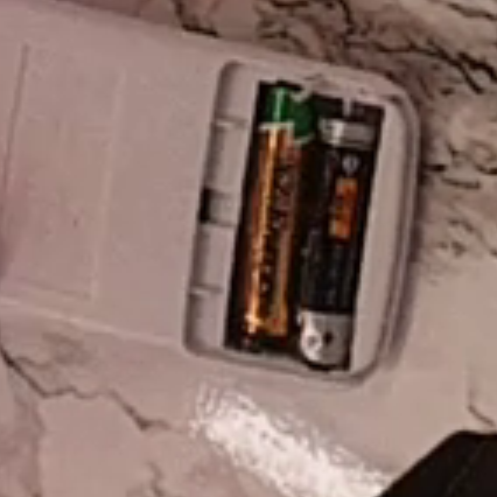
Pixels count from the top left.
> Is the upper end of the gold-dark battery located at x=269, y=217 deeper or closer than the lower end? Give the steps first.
Ends: upper x=285, y=83; lower x=258, y=352
Axis, lower to upper (right, down, forward): (0.12, -0.98, -0.18)
Result: closer
